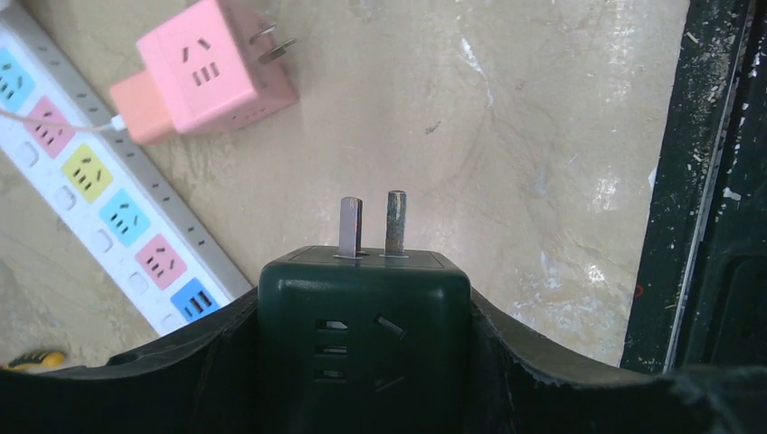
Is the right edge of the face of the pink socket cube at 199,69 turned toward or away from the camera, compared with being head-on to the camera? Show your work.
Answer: Normal (right, down, forward): x=-0.21, y=0.24, z=-0.95
Result: toward
